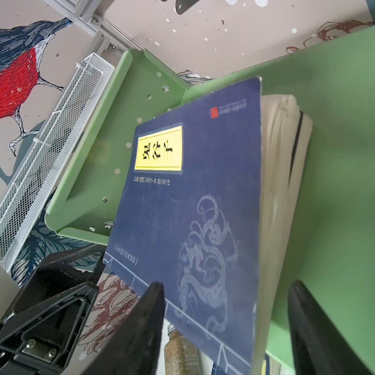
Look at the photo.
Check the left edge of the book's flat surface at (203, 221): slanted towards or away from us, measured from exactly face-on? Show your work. Normal (right, down, forward): x=-0.83, y=-0.13, z=-0.54
Result: Away
